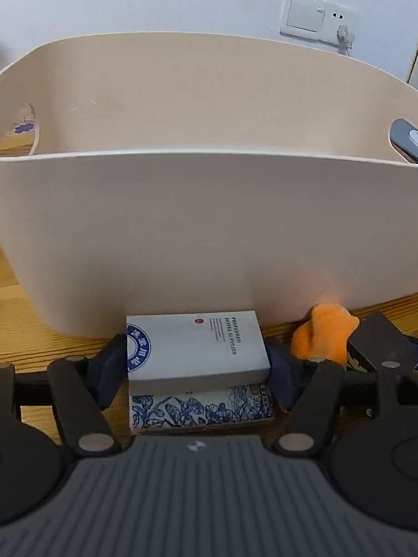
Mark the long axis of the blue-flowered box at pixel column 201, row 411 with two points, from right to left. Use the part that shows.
column 272, row 401 and column 129, row 417
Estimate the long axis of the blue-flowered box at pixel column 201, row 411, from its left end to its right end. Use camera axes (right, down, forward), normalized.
[0.98, -0.07, 0.16]
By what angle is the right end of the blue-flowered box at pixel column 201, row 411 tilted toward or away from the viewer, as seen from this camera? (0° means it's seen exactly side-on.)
Away by 6°.
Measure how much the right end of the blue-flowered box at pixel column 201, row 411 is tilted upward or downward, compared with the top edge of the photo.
Up by 6°.
